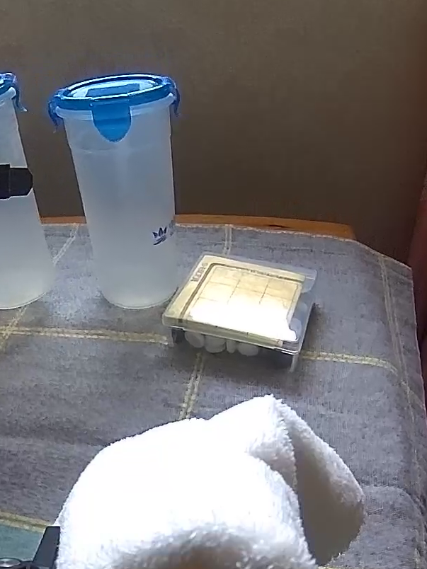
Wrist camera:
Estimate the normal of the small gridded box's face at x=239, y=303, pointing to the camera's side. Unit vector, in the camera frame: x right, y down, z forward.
x=0.00, y=-0.80, z=-0.60

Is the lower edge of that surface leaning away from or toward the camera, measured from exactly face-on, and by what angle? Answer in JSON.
{"direction": "toward", "degrees": 51}

